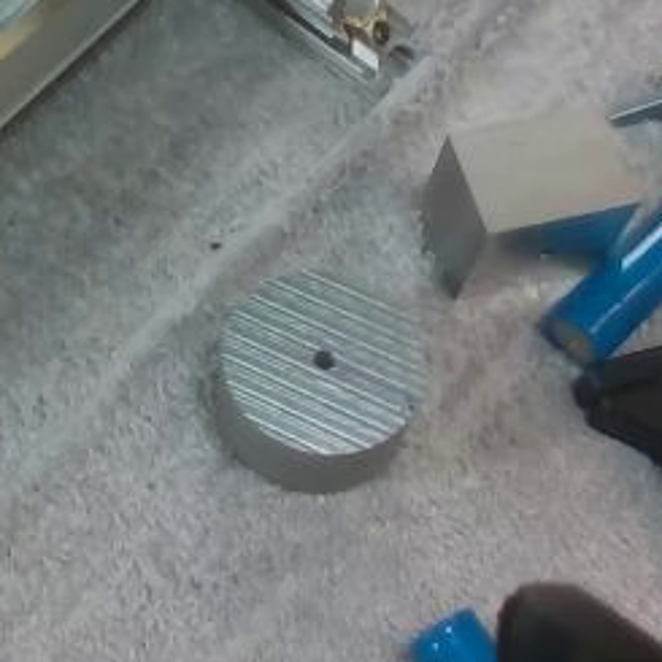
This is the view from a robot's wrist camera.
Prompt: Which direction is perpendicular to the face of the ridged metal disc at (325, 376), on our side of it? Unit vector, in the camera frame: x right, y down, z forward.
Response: [0.12, -0.42, -0.90]

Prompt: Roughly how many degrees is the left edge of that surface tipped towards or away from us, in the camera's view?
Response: 7 degrees towards

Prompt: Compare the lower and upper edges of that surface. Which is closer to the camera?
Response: Lower

